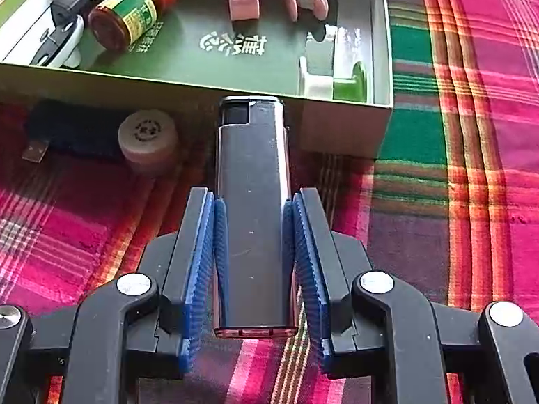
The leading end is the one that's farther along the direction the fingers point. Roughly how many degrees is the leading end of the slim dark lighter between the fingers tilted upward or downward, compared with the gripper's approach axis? Up by 42°
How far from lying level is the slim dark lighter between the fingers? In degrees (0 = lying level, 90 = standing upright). 12°
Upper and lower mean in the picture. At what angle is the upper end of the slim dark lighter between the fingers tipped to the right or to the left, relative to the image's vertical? Left by 3°
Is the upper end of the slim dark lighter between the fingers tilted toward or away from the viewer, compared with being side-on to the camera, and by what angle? Away by 18°
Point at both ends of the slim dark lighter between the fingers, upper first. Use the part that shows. <247, 96> and <258, 338>
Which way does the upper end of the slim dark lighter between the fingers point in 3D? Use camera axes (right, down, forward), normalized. x=-0.06, y=-0.95, z=0.32
